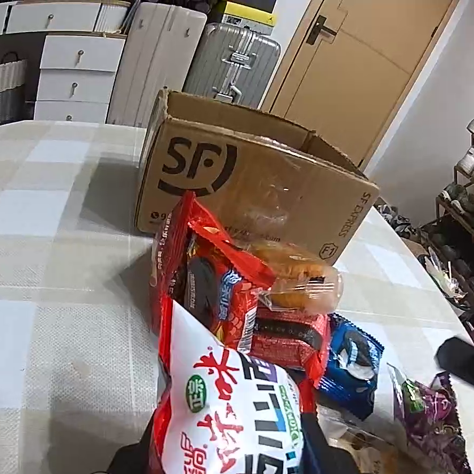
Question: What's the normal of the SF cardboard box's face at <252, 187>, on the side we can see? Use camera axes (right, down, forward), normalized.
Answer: (0.15, 0.49, -0.86)

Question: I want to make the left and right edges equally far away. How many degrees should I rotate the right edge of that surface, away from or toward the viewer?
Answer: turn it 12° toward the viewer

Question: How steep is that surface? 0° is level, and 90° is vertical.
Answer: 84°

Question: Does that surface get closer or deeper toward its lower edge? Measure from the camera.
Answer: deeper

